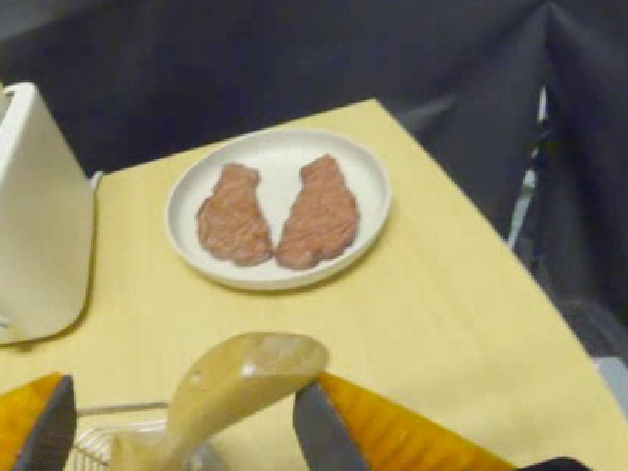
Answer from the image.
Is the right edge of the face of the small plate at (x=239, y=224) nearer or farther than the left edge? nearer
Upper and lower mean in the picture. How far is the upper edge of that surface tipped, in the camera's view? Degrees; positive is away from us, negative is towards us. 42
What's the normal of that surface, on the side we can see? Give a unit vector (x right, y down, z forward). x=-0.21, y=-0.61, z=-0.76
